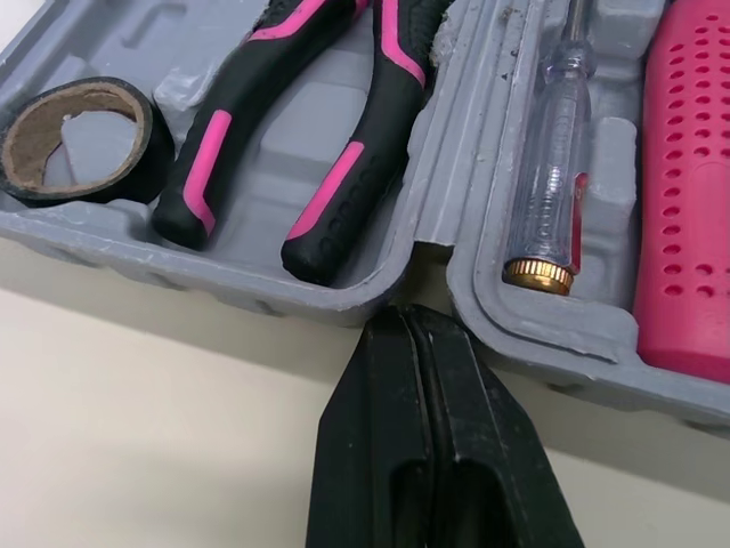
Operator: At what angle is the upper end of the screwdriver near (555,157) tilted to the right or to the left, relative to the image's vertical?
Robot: 9° right
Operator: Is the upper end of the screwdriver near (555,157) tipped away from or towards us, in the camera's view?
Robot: away
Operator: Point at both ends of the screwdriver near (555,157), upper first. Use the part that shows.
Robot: (580,0) and (534,291)
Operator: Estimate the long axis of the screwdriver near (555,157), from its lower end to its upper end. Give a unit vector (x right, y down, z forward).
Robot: x=0.29, y=-0.87, z=0.39
